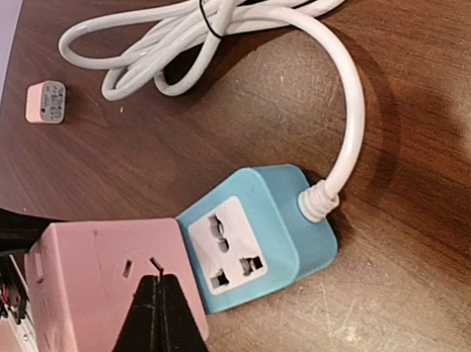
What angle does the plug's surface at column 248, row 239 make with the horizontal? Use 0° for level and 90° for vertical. 2 degrees
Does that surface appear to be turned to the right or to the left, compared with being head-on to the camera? to the left
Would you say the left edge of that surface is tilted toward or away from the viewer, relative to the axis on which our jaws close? away from the viewer
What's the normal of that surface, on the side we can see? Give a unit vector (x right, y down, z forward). (-0.62, 0.03, -0.79)
